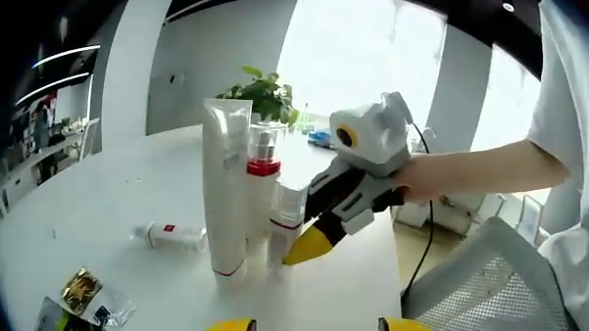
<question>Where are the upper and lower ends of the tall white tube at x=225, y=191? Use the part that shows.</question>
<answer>x=230, y=98 and x=232, y=284</answer>
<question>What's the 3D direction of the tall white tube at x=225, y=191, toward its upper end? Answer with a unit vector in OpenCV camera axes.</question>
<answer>x=0.13, y=-0.96, z=-0.25</answer>
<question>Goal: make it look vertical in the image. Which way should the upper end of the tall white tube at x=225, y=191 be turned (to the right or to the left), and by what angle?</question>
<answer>turn it to the right by 1°</answer>
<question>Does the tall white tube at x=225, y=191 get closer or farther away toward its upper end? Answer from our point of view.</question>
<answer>closer</answer>
